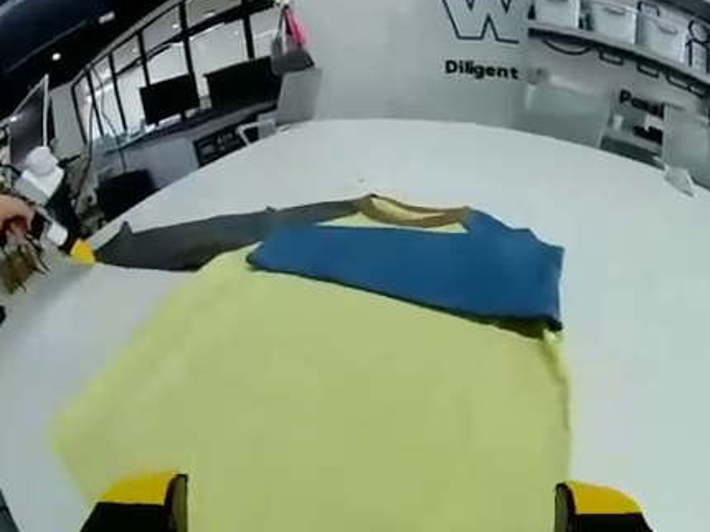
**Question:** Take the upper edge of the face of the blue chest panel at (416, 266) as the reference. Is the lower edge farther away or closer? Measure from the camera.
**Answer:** Closer

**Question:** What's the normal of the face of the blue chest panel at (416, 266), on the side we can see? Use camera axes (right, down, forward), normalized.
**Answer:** [-0.10, -0.83, -0.55]

